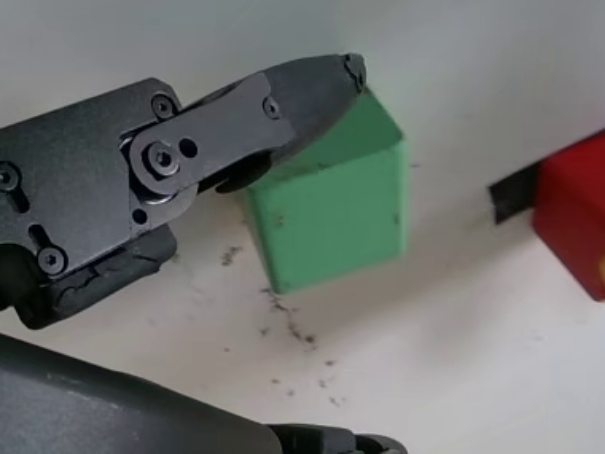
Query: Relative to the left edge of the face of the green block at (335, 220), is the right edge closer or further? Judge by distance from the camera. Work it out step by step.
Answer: Normal (right, down, forward): x=0.32, y=0.64, z=-0.70
Result: Further.
